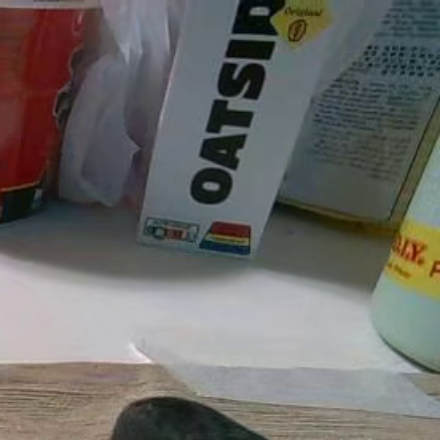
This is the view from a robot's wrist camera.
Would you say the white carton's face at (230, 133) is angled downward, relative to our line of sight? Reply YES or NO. YES
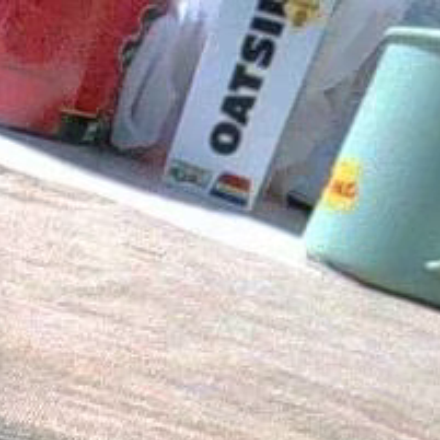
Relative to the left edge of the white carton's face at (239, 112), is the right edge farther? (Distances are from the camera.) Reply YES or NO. NO
